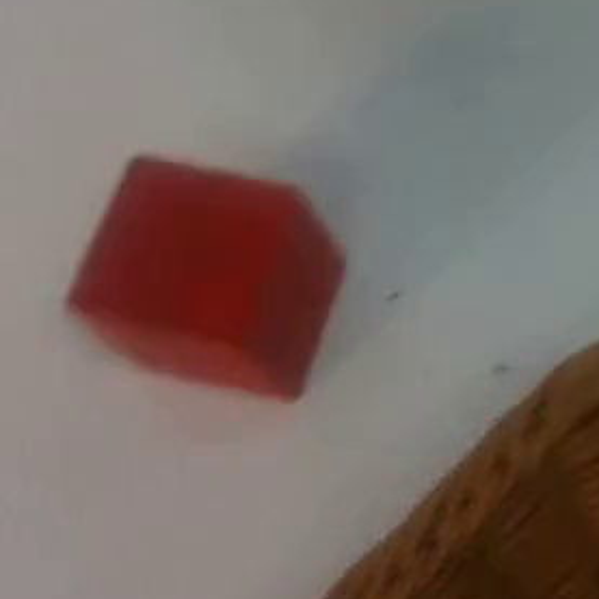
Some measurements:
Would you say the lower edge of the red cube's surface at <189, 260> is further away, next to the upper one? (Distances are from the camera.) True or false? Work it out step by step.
Normal (right, down, forward): (-0.28, -0.39, -0.88)
Result: false
